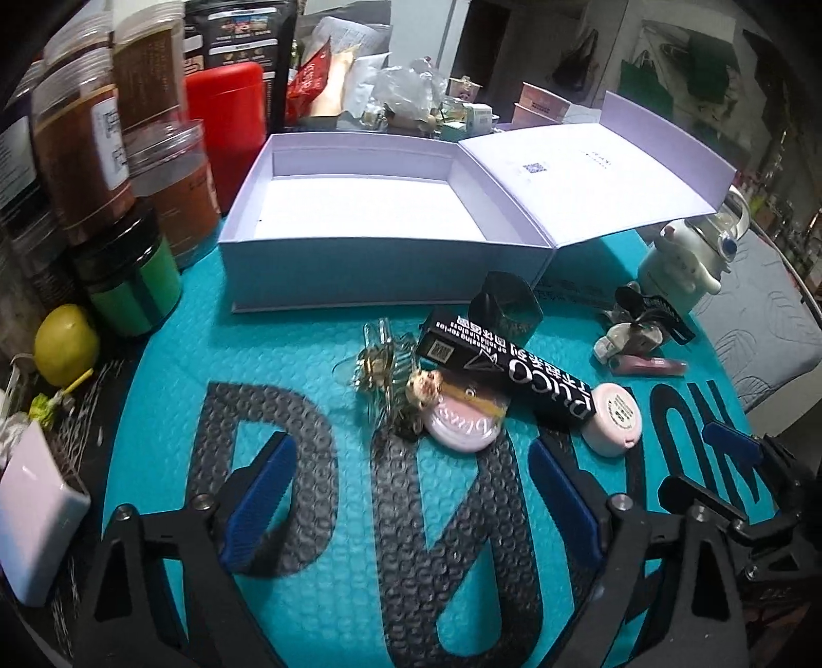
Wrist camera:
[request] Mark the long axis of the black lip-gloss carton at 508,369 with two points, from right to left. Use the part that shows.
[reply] 593,413 and 421,327
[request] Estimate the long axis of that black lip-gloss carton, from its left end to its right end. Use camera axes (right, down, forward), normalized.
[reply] (0.90, 0.43, 0.07)
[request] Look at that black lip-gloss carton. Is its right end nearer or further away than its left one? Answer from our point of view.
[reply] Further away.
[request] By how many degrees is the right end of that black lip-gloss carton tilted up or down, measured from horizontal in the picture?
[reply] Down by 27 degrees.
